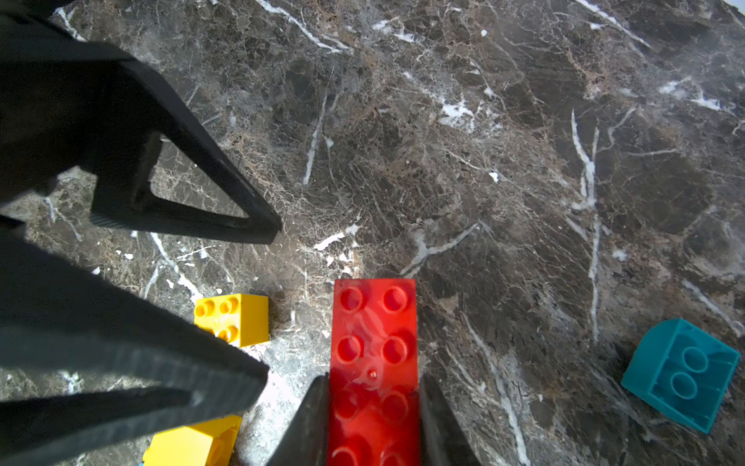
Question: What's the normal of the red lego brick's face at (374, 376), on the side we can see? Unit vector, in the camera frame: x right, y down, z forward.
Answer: x=-0.07, y=-0.38, z=-0.92

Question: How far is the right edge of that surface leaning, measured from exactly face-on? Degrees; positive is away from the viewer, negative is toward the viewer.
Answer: -4

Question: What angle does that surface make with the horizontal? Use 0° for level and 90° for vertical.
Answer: 8 deg

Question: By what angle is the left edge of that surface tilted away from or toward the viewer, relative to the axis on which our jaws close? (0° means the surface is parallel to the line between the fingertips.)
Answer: away by 5 deg

